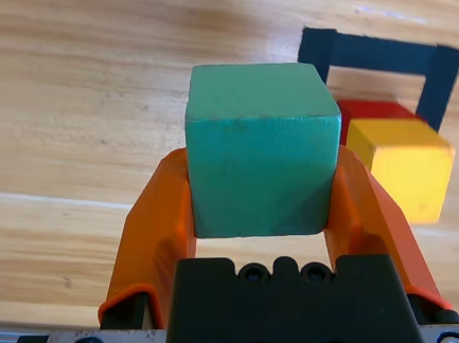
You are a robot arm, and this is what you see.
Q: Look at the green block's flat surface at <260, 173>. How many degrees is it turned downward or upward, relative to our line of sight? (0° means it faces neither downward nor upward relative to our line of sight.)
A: Down by 34°.
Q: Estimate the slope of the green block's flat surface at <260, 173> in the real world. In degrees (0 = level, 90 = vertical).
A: 8°.
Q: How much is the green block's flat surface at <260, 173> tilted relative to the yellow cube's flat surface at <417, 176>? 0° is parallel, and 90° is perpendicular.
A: 9°.
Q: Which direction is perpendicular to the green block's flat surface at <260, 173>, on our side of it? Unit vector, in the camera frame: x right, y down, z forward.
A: (0.00, 0.56, -0.83)
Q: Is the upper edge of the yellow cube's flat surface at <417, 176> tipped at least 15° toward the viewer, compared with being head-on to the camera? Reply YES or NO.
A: YES
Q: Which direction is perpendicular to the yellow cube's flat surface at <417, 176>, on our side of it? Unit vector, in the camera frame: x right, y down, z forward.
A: (0.05, 0.43, -0.90)
